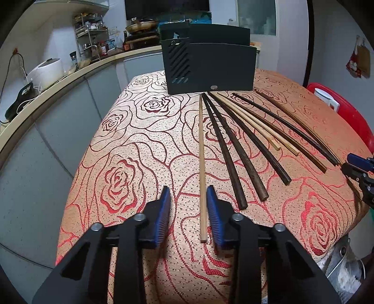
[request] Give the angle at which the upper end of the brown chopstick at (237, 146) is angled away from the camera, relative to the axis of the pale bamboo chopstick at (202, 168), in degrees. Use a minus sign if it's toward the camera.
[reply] -5
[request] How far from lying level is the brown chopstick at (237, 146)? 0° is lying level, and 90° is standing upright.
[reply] 0°.
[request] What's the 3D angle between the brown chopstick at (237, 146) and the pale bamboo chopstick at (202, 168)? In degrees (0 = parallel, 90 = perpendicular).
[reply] 12°.
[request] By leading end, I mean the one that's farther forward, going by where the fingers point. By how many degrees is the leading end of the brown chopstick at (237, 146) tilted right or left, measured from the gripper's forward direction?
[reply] 10° left.
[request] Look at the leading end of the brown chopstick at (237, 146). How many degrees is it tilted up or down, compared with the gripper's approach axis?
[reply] 30° up.
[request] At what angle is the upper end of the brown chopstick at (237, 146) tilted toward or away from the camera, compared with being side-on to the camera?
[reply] 49° away.
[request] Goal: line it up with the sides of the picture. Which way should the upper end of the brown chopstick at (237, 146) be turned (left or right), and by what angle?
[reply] Turn it 30° right.
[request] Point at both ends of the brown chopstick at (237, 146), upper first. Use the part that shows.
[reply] (205, 95) and (265, 200)
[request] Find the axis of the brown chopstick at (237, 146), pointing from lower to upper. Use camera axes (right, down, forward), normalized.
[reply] [-0.15, -0.69, 0.71]
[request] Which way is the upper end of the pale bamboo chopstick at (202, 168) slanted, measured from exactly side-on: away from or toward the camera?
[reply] Away.
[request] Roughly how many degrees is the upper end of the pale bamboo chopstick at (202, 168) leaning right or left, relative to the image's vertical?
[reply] 1° left.
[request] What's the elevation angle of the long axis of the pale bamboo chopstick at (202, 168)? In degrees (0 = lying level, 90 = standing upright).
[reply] 0°.
